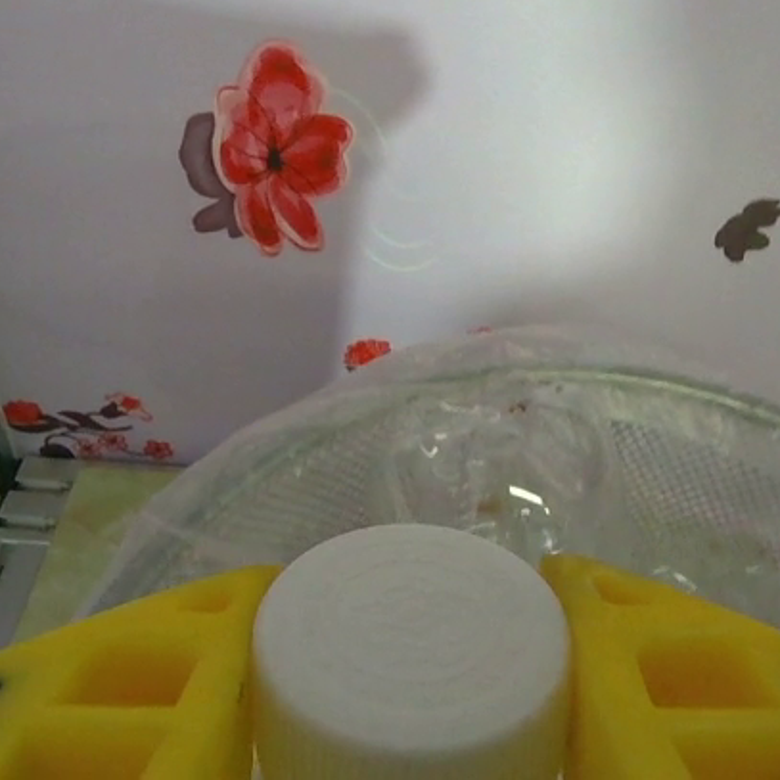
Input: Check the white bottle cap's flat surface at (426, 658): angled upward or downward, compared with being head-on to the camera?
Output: upward
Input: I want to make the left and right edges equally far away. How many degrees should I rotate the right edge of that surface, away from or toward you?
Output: turn it toward me by 4°
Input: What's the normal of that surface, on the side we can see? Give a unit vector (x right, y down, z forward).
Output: [0.03, -0.82, -0.57]
